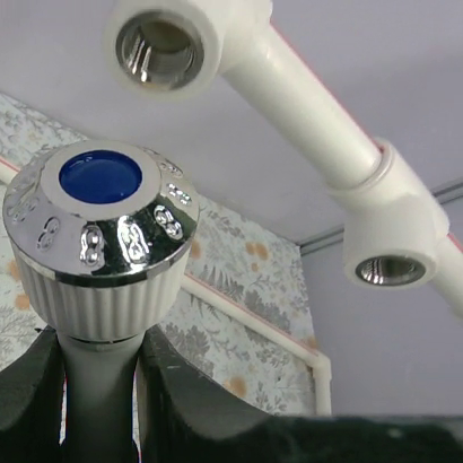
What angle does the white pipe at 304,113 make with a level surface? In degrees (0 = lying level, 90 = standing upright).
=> 1°
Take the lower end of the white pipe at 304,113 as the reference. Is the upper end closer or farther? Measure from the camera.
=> closer
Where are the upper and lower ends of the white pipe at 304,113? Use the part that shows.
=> 244,48 and 365,180
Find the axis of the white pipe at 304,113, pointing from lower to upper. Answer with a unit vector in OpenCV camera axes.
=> x=-0.64, y=-0.53, z=-0.56
